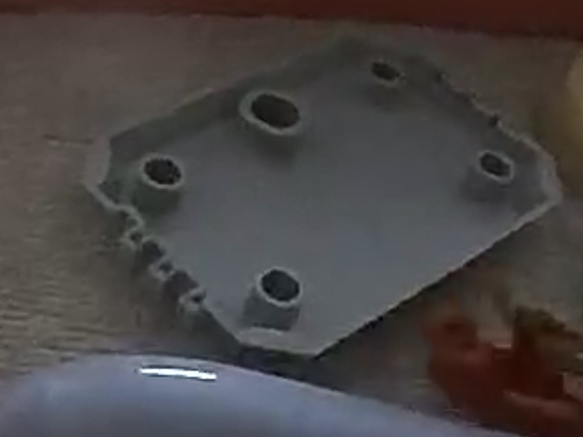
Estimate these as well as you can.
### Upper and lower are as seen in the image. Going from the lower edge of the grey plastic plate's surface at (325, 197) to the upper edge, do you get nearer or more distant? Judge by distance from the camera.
More distant.

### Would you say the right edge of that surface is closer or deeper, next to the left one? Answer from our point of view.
Deeper.

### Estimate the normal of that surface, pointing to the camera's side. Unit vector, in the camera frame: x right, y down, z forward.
[0.22, -0.69, -0.69]

